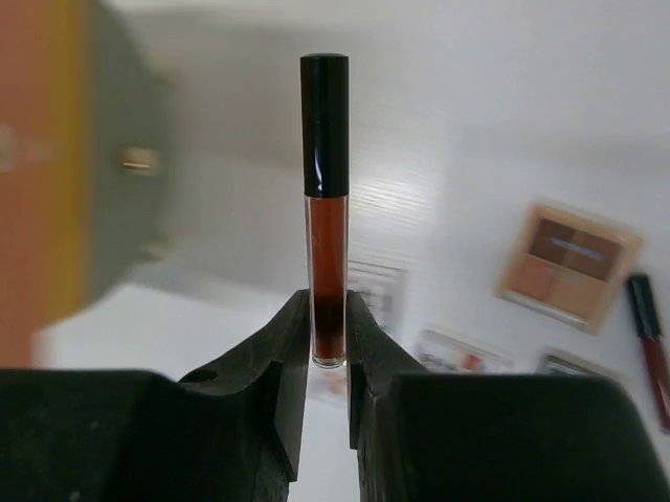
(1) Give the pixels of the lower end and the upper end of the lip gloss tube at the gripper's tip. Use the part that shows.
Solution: (331,367) and (323,53)
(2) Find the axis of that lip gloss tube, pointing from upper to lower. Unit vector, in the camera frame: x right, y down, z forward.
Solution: x=0.02, y=0.91, z=0.40
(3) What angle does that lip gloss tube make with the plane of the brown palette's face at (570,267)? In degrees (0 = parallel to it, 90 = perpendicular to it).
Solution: 15 deg
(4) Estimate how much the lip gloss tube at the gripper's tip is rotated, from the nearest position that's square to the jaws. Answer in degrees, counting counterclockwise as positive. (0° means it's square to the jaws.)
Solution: 1
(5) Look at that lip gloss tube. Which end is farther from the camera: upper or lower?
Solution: lower
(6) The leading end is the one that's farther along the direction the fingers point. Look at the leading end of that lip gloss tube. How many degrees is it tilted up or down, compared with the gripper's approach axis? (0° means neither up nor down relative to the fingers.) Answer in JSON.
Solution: {"direction": "up", "degrees": 64}
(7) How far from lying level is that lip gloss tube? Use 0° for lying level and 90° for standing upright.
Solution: 15 deg
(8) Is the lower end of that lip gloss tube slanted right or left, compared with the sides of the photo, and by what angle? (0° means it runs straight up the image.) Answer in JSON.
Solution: {"direction": "right", "degrees": 1}
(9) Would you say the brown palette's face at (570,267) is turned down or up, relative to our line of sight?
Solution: down
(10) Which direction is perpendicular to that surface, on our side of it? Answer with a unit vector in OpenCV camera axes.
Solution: x=-0.34, y=0.14, z=-0.93
